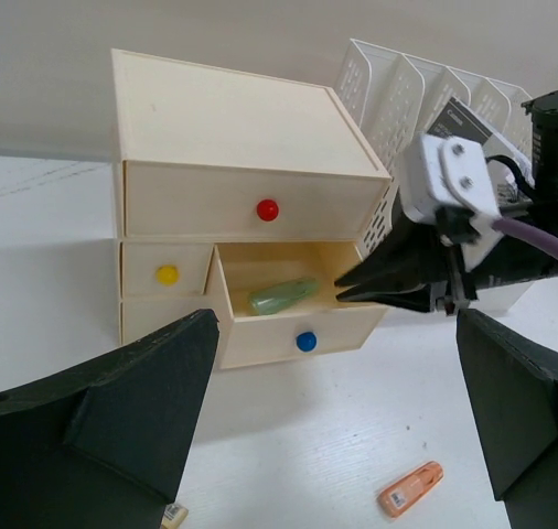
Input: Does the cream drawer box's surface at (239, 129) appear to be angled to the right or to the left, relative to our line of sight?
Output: To the right
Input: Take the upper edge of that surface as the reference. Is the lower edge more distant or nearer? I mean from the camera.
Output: Nearer
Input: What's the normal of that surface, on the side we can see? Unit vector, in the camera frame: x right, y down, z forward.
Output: (0.23, -0.67, -0.71)
